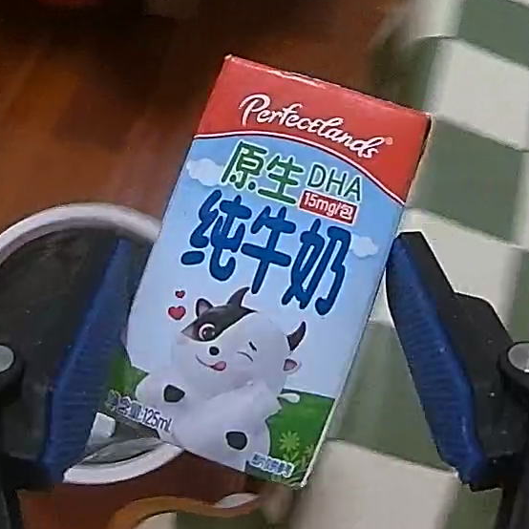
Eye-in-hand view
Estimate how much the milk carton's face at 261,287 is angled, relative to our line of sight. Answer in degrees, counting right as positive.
-1
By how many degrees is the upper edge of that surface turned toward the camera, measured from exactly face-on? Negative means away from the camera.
2
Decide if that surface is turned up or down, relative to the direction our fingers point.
Up
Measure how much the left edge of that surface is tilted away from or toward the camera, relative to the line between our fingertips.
2° away
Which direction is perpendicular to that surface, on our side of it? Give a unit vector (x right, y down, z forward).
x=-0.01, y=-0.01, z=-1.00
